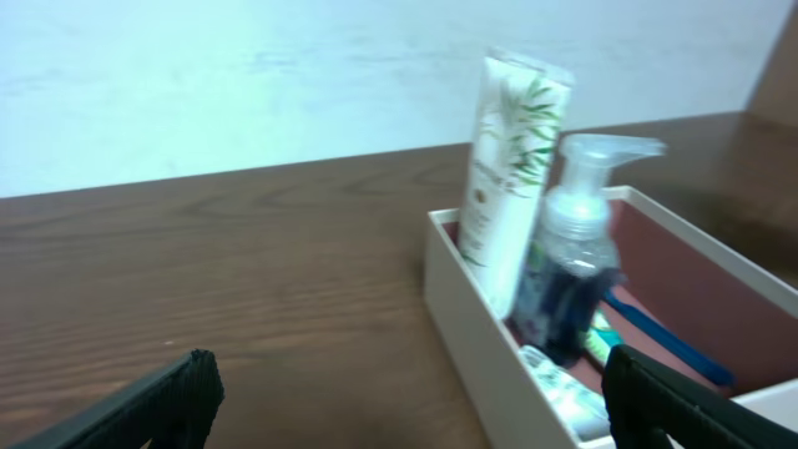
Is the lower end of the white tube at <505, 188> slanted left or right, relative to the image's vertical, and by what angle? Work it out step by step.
Ends: lower <480, 314>; upper <531, 52>
Result: 11 deg left
